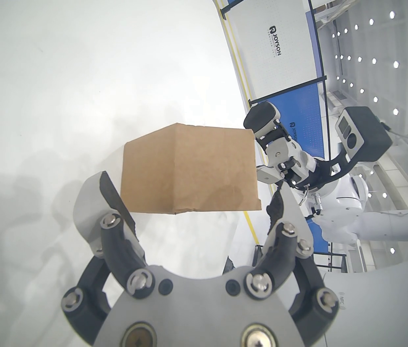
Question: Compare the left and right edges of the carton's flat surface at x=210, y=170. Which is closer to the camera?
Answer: left

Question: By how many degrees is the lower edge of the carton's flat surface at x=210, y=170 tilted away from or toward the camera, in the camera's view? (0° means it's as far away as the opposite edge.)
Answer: toward by 11°

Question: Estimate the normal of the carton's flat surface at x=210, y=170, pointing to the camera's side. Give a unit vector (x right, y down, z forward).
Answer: x=0.21, y=-0.17, z=-0.96

